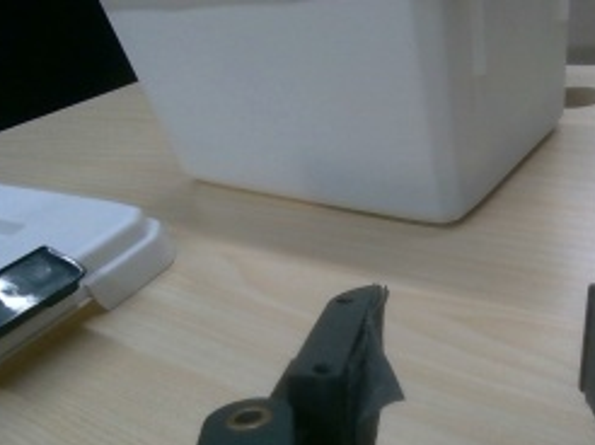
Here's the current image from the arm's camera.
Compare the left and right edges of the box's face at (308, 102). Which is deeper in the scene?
Left
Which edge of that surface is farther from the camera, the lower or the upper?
Lower
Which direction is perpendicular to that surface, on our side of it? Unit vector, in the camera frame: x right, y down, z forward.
x=-0.64, y=0.54, z=-0.54
